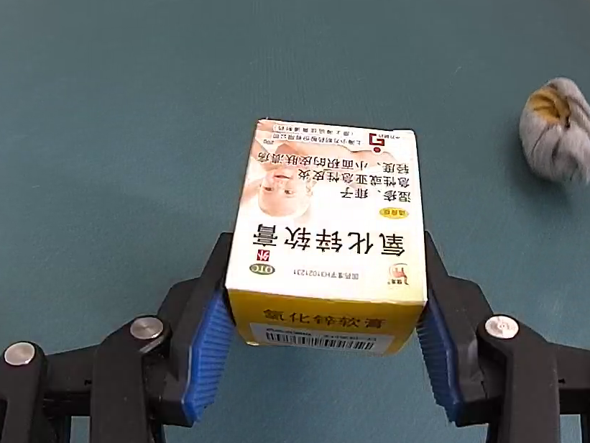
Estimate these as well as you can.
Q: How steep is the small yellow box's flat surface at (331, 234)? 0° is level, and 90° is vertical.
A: 9 degrees
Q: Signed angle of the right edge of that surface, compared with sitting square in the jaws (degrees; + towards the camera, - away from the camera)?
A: 0
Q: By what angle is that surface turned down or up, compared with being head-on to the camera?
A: 24 degrees up
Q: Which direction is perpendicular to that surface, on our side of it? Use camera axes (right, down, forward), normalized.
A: [-0.04, -0.43, -0.90]
